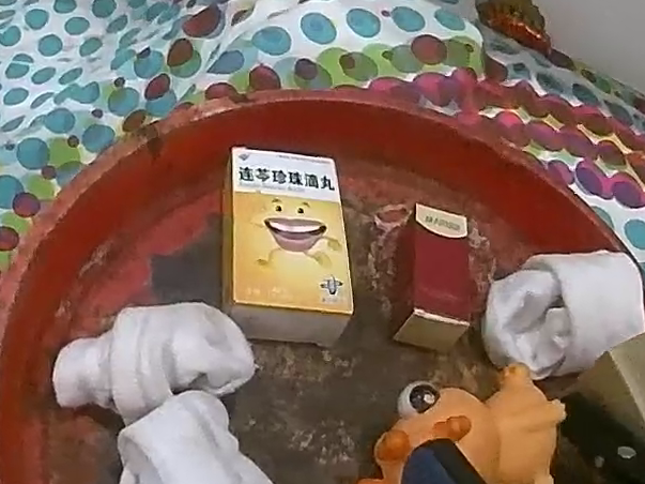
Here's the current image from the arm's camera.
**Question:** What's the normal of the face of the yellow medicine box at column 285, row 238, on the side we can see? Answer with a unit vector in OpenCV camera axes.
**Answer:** x=0.27, y=-0.58, z=-0.77

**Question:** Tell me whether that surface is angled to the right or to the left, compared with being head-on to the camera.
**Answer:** to the right

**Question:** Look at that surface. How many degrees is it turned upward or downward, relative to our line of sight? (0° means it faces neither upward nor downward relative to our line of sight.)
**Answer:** upward by 37°

